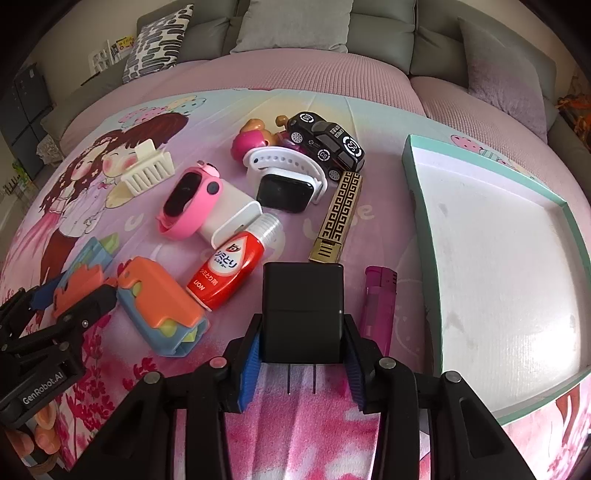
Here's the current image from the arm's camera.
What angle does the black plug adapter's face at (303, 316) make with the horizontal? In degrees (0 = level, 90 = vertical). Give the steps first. Normal (right, down, forward): [-0.07, -0.41, -0.91]
Up: [-0.03, -0.55, -0.84]
Result: 9°
